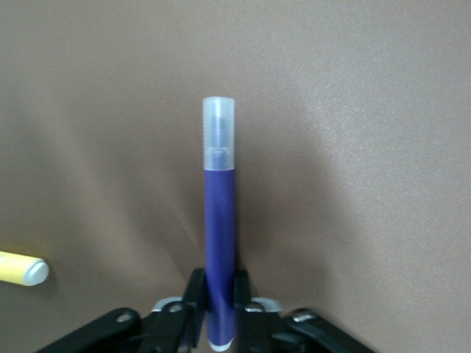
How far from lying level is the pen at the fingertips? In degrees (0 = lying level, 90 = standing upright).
3°.
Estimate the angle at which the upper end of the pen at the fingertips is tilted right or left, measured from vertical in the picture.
0°.
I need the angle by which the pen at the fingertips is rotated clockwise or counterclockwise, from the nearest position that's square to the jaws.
1° clockwise.
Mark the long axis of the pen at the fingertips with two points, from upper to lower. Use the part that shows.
(219, 97) and (220, 351)
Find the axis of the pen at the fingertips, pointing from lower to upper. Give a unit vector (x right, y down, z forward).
(0.00, -1.00, -0.07)
